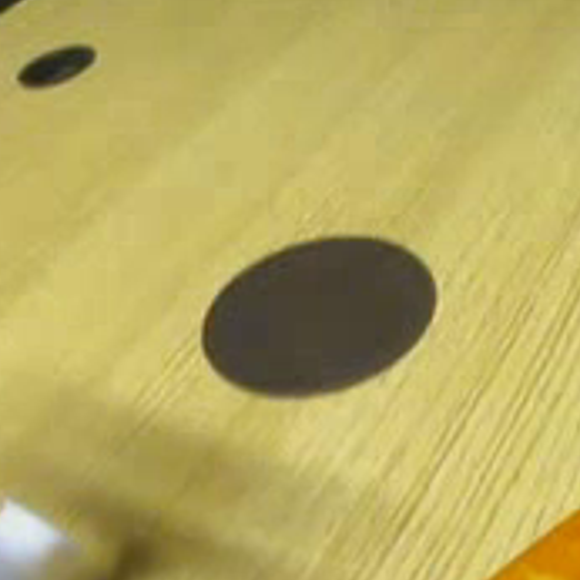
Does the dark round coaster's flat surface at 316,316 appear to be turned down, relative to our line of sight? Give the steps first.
Normal (right, down, forward): (-0.35, -0.70, -0.62)
Result: No
